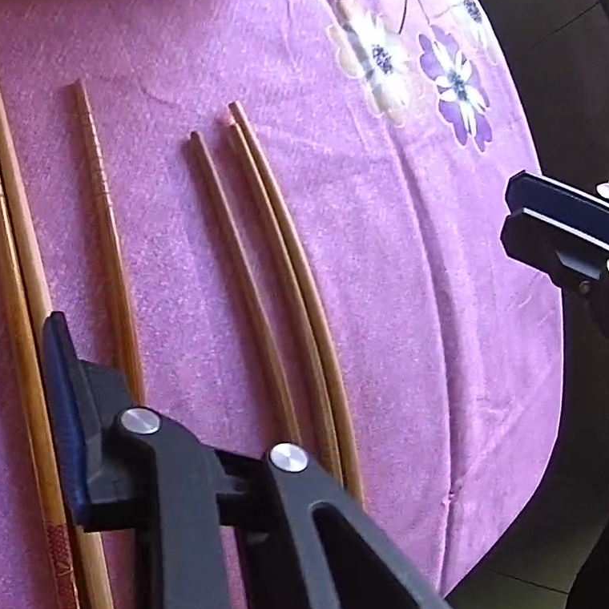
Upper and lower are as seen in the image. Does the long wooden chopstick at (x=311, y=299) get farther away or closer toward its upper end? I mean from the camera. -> closer
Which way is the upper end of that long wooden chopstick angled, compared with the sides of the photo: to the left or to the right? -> left
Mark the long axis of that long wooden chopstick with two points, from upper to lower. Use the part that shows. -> (x=232, y=102) and (x=355, y=504)
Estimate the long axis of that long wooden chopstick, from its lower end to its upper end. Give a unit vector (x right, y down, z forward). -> (-0.33, -0.92, -0.23)
